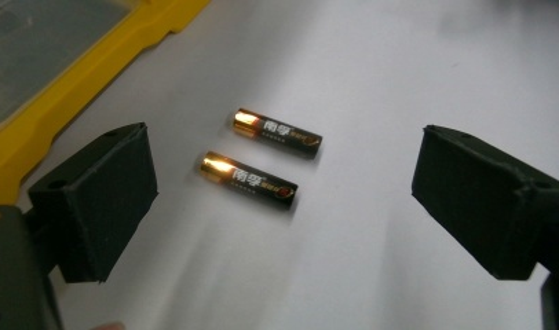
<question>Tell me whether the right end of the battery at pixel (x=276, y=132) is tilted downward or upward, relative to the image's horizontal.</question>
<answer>down</answer>
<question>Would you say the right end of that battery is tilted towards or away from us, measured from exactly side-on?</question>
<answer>towards</answer>
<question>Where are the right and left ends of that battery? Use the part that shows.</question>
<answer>(x=319, y=146) and (x=233, y=118)</answer>
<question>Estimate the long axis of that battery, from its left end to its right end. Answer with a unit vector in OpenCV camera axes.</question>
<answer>[0.94, 0.32, -0.09]</answer>
